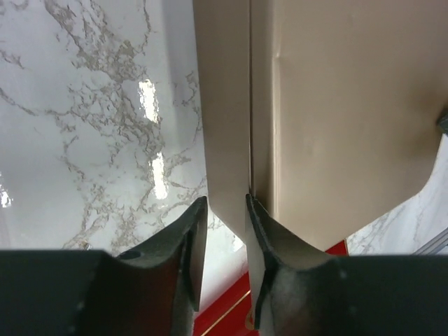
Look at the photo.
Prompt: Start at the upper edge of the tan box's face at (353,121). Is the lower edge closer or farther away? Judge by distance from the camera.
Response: farther away

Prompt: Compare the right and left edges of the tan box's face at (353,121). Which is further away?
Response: the right edge

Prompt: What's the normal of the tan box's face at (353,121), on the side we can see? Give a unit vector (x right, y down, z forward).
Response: x=0.50, y=0.31, z=-0.81

